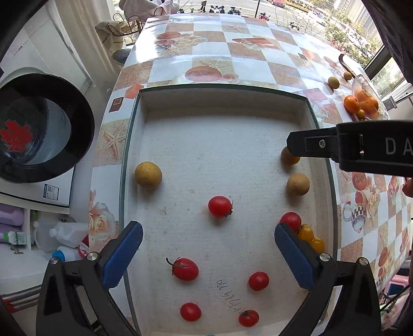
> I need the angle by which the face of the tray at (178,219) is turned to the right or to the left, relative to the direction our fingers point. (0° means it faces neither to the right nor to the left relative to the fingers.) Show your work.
Normal (right, down, forward): (0.02, -0.30, -0.95)
Fingers: (0.00, -0.21, 0.98)
Result: 1° to the right.
